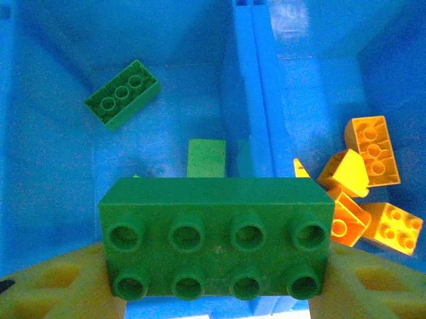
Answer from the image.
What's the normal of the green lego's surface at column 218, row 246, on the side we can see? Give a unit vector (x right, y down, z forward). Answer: (0.02, 0.33, -0.95)
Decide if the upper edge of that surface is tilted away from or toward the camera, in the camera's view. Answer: toward the camera
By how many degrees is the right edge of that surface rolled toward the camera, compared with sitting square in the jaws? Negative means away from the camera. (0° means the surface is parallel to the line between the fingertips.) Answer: -2
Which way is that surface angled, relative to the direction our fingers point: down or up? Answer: up
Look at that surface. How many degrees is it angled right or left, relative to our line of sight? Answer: right by 3°
